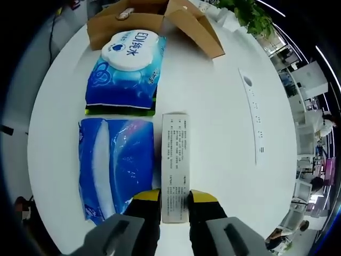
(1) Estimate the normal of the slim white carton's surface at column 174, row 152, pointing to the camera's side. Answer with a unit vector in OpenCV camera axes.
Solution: [0.00, -0.21, -0.98]
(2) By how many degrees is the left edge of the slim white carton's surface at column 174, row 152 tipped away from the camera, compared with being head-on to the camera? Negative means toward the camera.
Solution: -2
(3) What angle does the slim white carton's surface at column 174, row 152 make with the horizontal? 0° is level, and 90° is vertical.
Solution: 14 degrees.
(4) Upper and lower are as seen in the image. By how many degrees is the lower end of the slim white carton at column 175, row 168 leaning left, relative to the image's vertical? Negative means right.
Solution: 0
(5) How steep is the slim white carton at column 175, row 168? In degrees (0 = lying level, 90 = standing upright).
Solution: 2 degrees.
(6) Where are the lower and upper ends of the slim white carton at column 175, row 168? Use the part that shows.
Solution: column 175, row 223 and column 175, row 112
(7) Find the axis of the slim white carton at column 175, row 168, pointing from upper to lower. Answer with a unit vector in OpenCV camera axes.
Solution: [-0.01, 0.97, -0.25]
